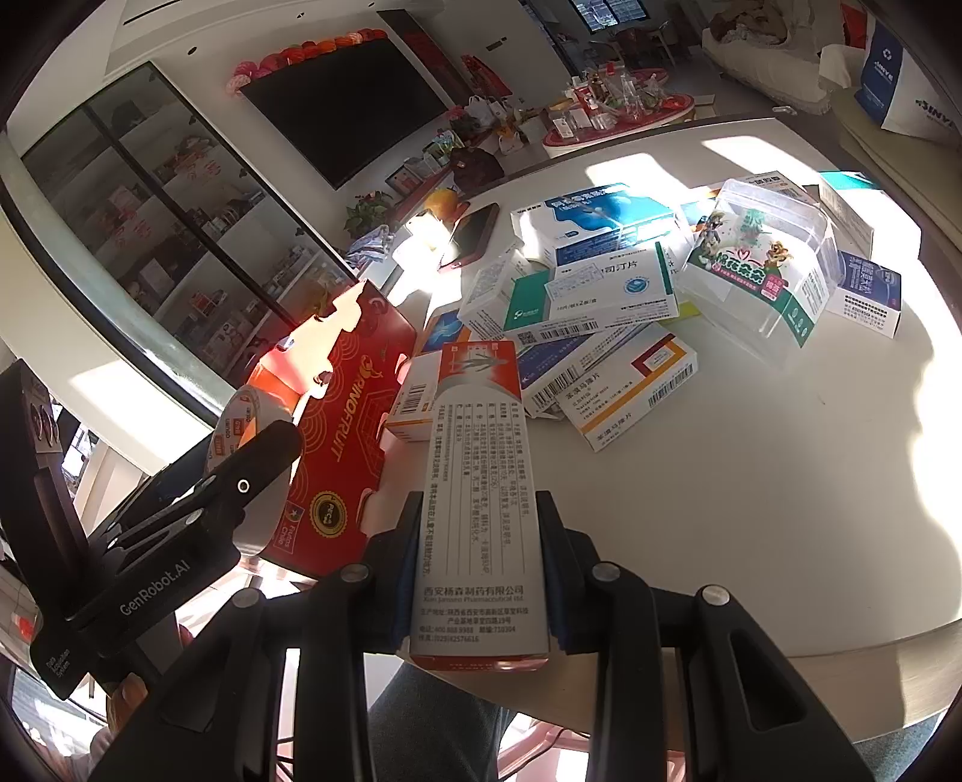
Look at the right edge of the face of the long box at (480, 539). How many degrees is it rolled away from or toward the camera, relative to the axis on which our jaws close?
Toward the camera by 3°.

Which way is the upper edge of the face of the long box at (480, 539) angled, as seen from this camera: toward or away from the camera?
Away from the camera.

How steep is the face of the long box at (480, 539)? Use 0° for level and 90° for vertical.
30°.

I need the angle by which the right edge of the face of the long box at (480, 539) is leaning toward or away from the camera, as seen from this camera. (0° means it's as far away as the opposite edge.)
Toward the camera by 3°.

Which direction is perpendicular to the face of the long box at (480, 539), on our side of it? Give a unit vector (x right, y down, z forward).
x=-0.04, y=-0.75, z=-0.66

